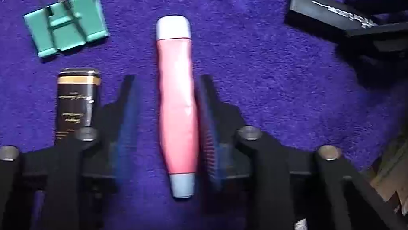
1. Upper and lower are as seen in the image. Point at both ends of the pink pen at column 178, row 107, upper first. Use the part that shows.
column 173, row 15 and column 183, row 198
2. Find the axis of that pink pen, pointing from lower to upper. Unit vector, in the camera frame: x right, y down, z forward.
x=-0.09, y=-0.99, z=0.14
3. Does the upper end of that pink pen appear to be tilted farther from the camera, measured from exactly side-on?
Yep
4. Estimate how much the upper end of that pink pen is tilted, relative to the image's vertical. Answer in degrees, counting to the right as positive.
-3
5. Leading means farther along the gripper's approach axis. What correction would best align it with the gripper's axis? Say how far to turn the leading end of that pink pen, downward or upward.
Turn it 45 degrees down
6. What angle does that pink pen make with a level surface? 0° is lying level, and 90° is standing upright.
3 degrees
